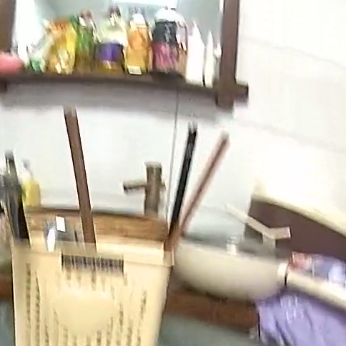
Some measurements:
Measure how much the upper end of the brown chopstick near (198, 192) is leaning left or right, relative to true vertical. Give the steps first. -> Ends: upper (228, 134); lower (168, 251)
Axis, lower to upper (right, down, forward): [0.44, -0.88, 0.16]
Up: [0.12, -0.99, 0.05]
Result: 19° right
